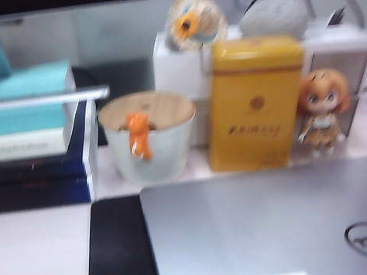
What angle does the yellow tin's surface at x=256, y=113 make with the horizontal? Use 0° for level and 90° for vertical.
89 degrees

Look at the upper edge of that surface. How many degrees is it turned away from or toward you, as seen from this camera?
22 degrees toward me

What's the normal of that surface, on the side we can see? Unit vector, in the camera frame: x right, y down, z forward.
(0.00, 0.42, -0.91)

